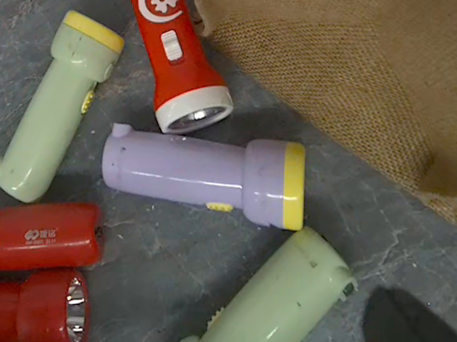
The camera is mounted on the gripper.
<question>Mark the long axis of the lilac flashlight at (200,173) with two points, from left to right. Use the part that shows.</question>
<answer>(102,154) and (305,194)</answer>
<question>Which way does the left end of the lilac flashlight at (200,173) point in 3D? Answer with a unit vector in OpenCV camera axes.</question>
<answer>[-0.98, -0.14, 0.17]</answer>
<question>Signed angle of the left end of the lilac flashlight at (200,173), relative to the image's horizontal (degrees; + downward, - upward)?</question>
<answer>-11</answer>
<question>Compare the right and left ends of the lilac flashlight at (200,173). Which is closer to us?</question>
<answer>right</answer>
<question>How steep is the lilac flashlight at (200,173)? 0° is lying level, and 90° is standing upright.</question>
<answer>6 degrees</answer>
